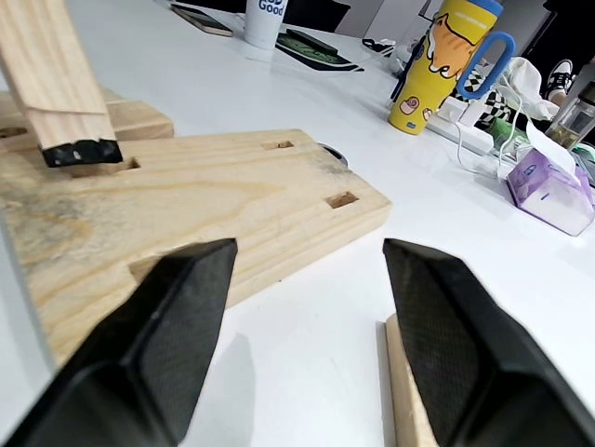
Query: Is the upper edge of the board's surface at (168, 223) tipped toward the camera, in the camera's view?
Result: nope
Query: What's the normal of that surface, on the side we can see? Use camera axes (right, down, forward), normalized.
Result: [0.29, -0.72, -0.63]
